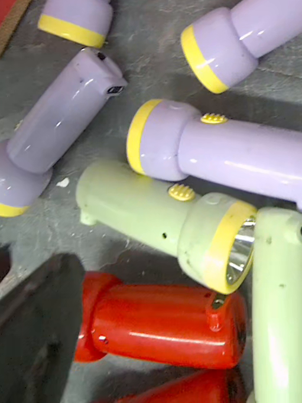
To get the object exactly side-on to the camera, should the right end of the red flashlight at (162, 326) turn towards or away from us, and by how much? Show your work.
Ends: right (246, 335); left (72, 316)
Axis, left to right (right, down, forward): x=0.82, y=0.04, z=-0.57
Result: Turn it 32 deg away from us.
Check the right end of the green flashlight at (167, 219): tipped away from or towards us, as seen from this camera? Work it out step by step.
Ends: right (252, 259); left (79, 178)
Axis, left to right (right, down, forward): x=0.72, y=0.33, z=-0.61
Result: Towards us.
